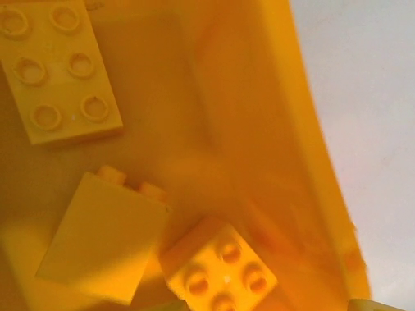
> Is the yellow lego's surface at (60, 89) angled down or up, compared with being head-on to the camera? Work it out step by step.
Normal (right, down, forward): x=0.22, y=-0.10, z=-0.97
Result: Up.
